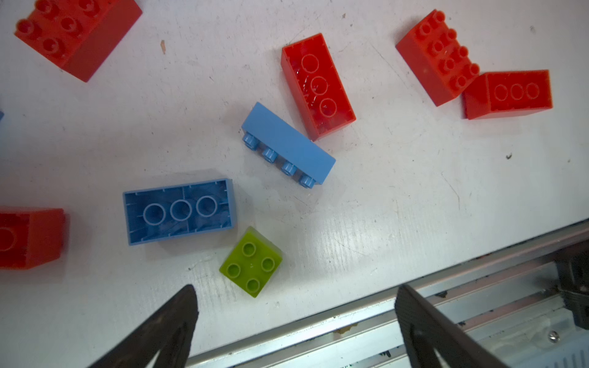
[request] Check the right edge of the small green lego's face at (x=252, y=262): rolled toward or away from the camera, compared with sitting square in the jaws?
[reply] Away from the camera
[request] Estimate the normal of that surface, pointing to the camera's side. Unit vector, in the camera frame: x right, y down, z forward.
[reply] (0.18, -0.01, -0.98)
